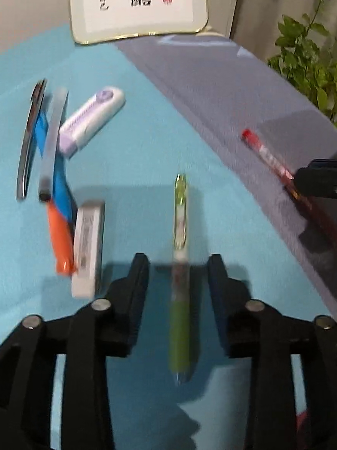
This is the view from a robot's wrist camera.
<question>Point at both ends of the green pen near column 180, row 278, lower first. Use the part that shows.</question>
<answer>column 180, row 382 and column 180, row 173</answer>
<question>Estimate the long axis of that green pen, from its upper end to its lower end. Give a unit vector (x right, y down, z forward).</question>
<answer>(-0.02, 0.94, -0.34)</answer>
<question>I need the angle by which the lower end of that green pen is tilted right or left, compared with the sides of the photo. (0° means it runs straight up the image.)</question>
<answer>0°</answer>
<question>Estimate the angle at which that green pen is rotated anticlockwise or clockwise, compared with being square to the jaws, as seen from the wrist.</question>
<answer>0°</answer>
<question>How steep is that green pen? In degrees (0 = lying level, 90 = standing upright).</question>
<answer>1°</answer>
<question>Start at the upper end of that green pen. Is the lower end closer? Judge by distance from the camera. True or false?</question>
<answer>true</answer>
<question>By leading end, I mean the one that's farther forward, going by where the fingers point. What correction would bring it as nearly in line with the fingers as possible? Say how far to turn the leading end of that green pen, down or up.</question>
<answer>turn it down by 49°</answer>
